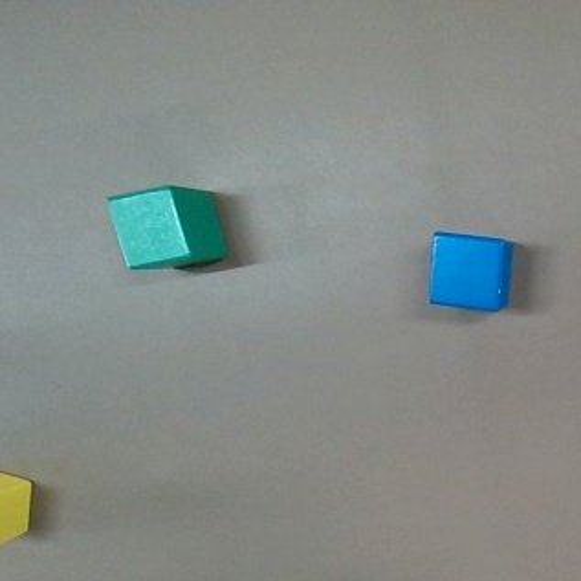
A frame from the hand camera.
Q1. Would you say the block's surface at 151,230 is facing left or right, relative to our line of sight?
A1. left

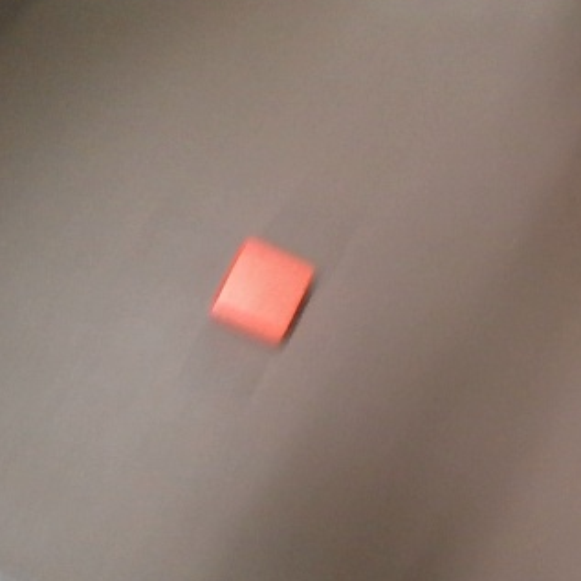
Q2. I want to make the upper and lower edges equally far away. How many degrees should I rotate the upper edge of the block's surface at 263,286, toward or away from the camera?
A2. turn it toward the camera by 7°

